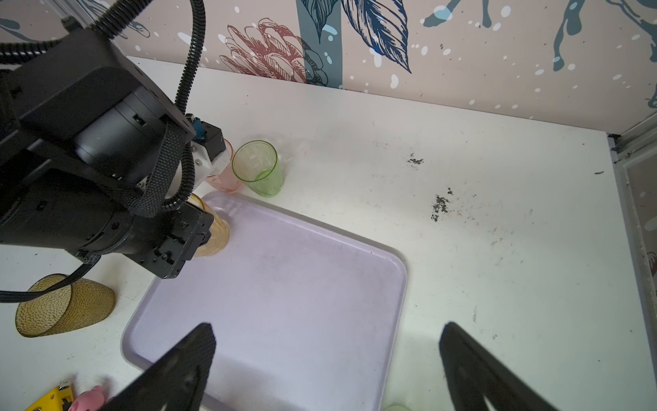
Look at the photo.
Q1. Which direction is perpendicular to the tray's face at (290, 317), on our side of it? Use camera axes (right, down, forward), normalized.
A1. [-0.06, -0.38, -0.92]

